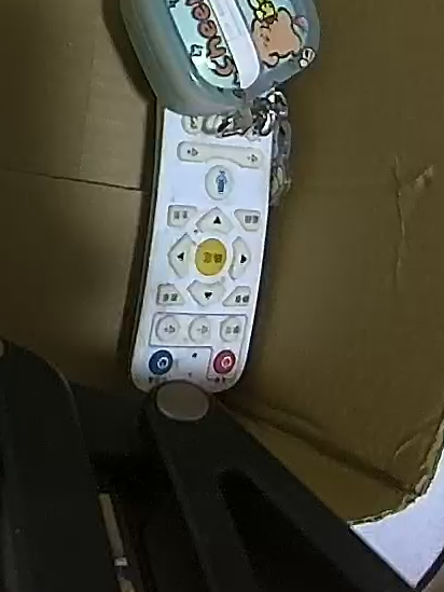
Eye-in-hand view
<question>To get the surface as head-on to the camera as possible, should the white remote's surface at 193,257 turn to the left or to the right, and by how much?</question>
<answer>turn it 24 deg to the left</answer>
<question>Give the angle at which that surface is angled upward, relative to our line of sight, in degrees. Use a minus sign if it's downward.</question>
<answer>-4</answer>
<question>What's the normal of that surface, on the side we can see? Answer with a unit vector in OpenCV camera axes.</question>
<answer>x=0.45, y=0.13, z=-0.89</answer>
